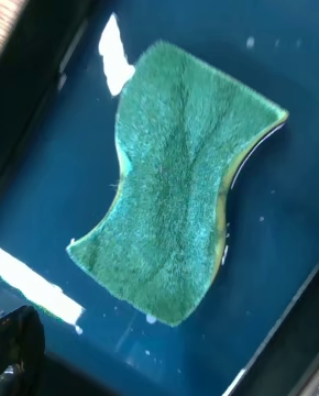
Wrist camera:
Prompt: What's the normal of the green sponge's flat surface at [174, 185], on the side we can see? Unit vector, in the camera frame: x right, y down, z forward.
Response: x=-0.18, y=0.13, z=-0.97

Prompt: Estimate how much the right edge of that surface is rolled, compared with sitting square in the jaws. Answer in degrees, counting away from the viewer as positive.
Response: -5

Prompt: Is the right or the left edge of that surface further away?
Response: left

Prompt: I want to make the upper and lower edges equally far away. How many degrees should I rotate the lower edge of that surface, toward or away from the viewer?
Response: turn it 6 deg toward the viewer

